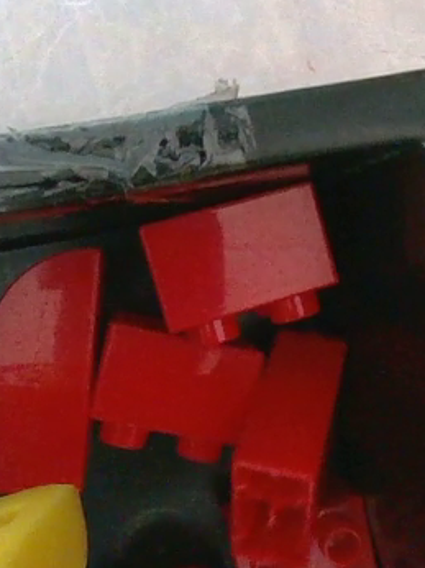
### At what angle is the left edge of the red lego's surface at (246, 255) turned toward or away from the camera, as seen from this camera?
Toward by 8°

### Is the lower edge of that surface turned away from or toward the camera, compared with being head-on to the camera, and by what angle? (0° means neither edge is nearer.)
Away by 4°

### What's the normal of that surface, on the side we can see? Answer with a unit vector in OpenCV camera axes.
x=0.09, y=0.11, z=-0.99

